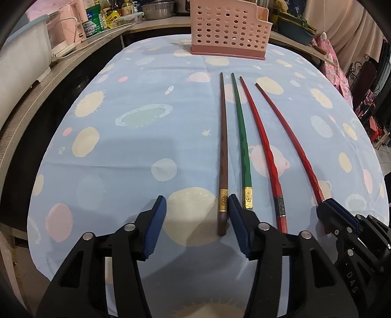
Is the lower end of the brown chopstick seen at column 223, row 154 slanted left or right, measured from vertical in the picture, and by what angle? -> 0°
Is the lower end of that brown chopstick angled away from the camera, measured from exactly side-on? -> nope
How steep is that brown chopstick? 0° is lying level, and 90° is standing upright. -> 0°
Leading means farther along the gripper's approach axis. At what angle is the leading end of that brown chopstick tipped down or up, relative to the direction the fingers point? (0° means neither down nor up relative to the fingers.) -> 45° up
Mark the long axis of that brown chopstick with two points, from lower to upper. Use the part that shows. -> column 220, row 236 and column 221, row 72
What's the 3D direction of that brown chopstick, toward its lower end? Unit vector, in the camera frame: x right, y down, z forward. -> x=-0.10, y=0.87, z=-0.49
